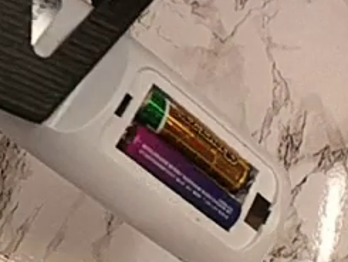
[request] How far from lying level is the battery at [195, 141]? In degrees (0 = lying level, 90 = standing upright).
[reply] 33 degrees
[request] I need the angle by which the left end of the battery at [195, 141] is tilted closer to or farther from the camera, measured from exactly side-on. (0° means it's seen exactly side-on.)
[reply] 24 degrees closer
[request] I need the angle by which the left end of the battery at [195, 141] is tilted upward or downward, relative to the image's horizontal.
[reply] 40 degrees up
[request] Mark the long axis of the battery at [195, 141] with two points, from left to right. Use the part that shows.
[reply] [143, 99] and [246, 183]
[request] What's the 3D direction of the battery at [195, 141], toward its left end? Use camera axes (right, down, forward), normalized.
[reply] x=-0.73, y=-0.58, z=-0.36
